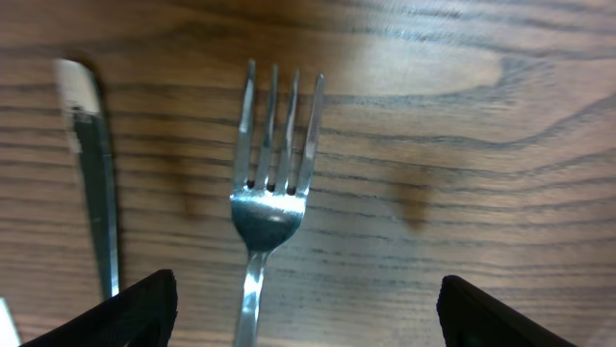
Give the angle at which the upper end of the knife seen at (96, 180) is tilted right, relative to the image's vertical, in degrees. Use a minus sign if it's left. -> -9
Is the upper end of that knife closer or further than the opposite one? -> closer
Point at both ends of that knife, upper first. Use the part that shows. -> (77, 60) and (114, 296)
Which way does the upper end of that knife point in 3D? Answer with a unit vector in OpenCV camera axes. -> (0.14, -0.90, -0.41)
